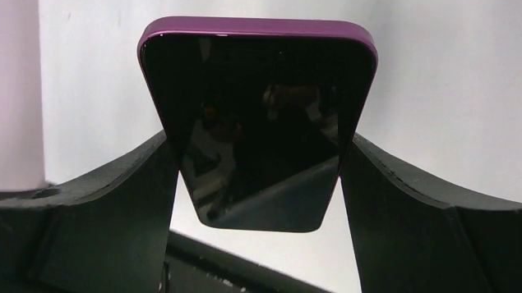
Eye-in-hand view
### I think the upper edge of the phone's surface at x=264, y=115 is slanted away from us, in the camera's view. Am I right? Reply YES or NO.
NO

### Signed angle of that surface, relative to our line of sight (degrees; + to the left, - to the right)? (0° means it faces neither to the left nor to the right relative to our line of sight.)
5

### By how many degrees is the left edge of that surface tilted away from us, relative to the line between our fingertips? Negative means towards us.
3

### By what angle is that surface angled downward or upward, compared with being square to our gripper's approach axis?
upward by 5°

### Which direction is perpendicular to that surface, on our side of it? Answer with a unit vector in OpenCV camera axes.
[-0.06, 0.81, -0.58]

